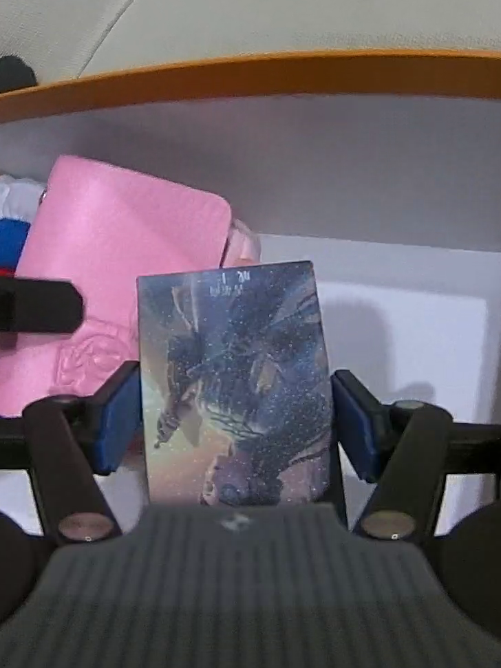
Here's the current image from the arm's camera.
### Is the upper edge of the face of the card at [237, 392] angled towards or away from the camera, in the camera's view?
Away from the camera.

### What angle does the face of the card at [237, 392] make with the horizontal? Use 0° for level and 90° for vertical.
17 degrees.

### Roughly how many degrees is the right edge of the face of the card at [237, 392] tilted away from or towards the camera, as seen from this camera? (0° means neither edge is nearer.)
Towards the camera by 4 degrees.

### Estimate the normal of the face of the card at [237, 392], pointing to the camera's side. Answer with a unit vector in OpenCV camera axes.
(-0.04, -0.28, -0.96)

